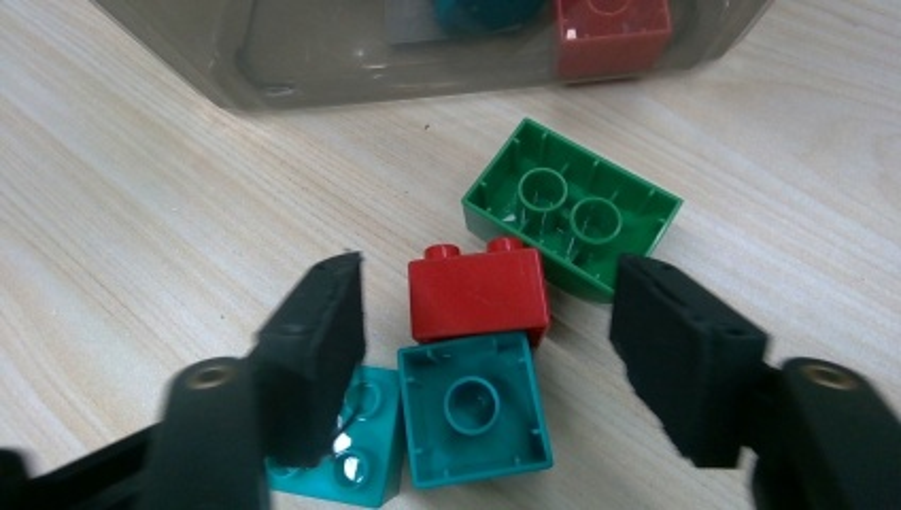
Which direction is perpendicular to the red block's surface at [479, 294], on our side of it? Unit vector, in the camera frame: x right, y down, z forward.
[-0.11, -0.27, -0.95]
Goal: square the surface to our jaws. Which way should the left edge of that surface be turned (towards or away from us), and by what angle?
Turn it 7° towards us.
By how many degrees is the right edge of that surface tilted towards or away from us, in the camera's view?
3° towards.
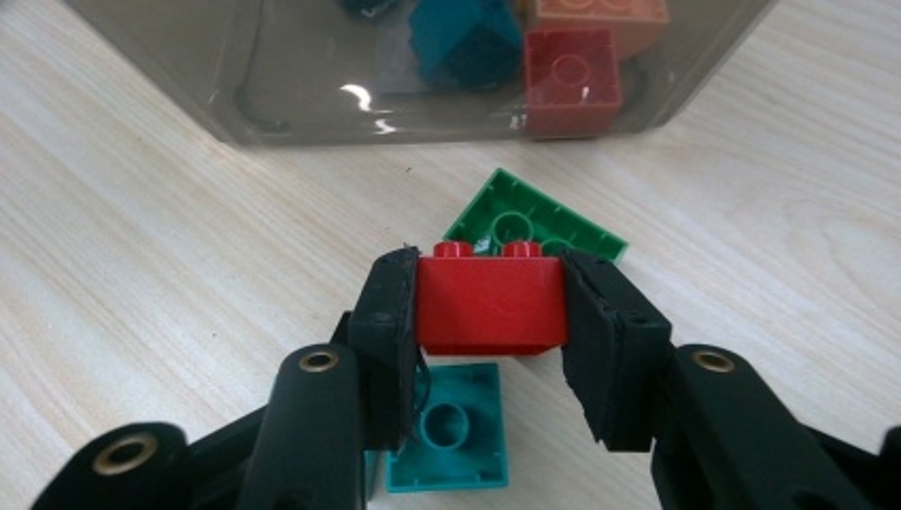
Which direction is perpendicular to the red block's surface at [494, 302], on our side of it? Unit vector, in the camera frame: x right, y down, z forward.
[0.03, -0.31, -0.95]
